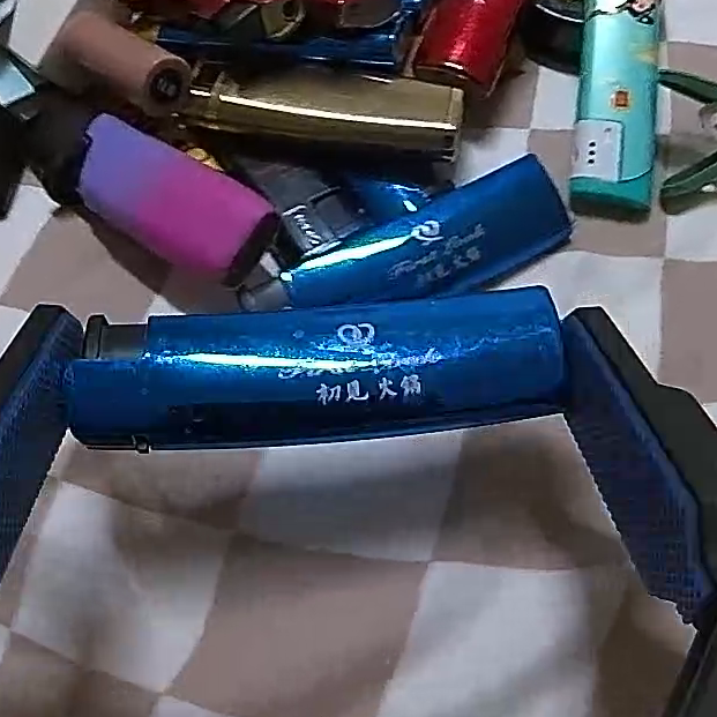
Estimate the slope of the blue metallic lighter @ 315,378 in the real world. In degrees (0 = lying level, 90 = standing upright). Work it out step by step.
Ends: left 66,387; right 563,348
Axis, right to left (right, down, forward): x=-0.99, y=0.09, z=-0.11
Up: x=-0.05, y=-0.34, z=-0.94
Result: 7°
